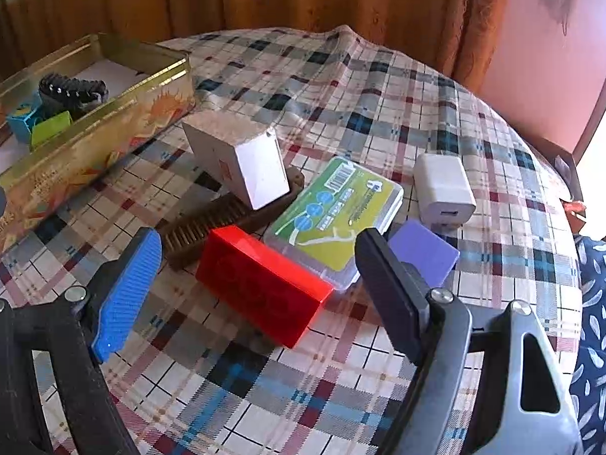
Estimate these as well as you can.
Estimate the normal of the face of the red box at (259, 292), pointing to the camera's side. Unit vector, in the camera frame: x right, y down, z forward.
x=-0.40, y=0.15, z=-0.90
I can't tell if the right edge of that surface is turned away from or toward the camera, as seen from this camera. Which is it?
Toward.
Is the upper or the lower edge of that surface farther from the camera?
Lower.
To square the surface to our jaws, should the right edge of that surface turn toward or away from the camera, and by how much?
Turn it 32 deg away from the camera.
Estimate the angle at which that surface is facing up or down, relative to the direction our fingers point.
20 deg up.
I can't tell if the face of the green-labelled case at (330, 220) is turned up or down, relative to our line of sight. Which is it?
Up.
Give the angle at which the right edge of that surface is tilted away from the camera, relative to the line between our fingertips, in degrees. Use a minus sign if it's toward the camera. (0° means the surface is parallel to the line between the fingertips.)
-4
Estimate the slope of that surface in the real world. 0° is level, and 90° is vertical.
1 deg.
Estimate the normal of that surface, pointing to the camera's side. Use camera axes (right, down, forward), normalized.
x=0.05, y=-0.55, z=-0.83
